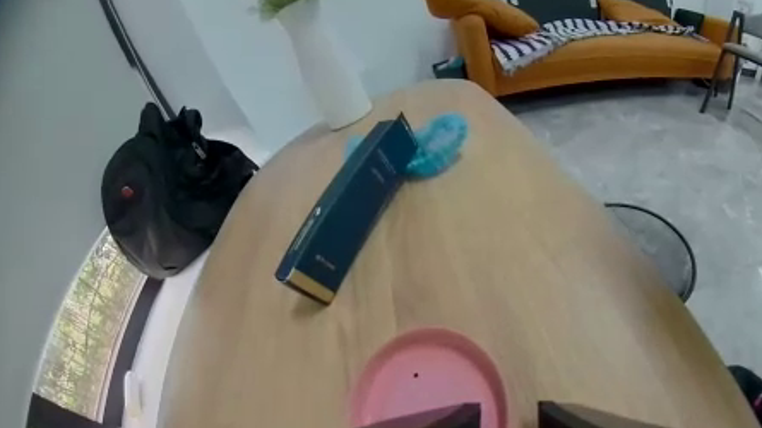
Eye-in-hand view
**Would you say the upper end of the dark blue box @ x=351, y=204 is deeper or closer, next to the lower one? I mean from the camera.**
Deeper

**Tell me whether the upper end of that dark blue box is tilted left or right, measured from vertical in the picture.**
Right

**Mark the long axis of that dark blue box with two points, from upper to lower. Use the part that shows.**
x=411, y=121 and x=301, y=293

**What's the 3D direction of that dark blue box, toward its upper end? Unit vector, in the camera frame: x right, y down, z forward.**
[0.44, -0.78, 0.45]

